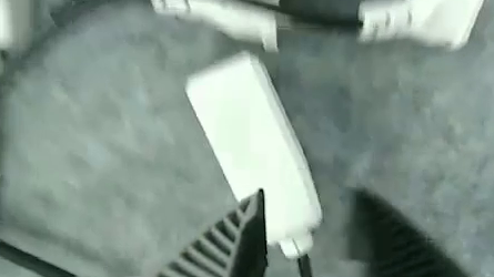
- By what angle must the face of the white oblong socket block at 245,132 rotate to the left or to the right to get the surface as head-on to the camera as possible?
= Turn it right by 1°.
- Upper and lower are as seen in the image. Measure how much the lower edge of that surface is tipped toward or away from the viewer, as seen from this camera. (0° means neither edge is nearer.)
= Away by 9°.
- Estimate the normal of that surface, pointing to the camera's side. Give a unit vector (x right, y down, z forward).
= (-0.01, 0.18, -0.98)
